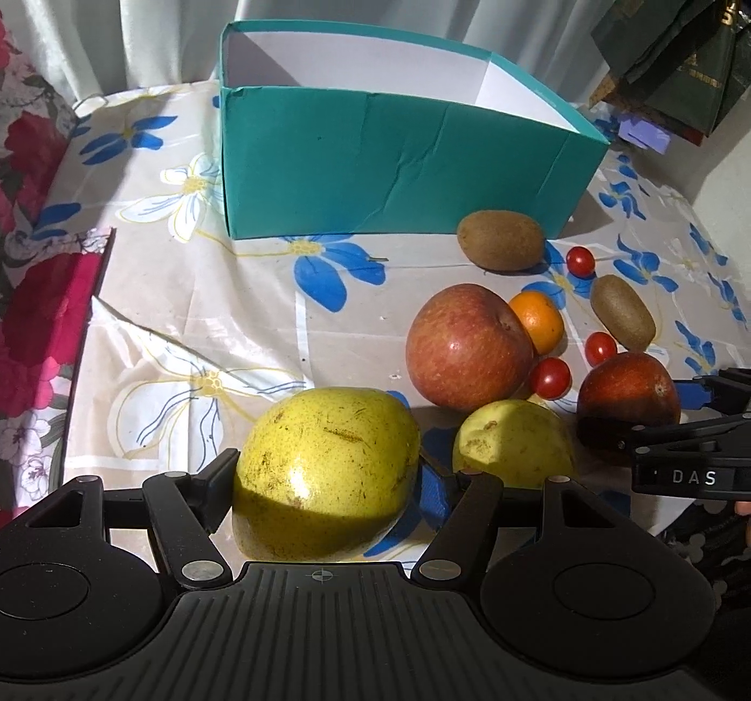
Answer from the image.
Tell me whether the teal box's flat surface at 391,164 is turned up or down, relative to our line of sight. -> down
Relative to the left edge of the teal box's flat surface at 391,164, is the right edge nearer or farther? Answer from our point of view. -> farther
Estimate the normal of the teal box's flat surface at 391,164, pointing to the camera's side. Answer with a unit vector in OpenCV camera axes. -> (0.24, 0.85, -0.47)
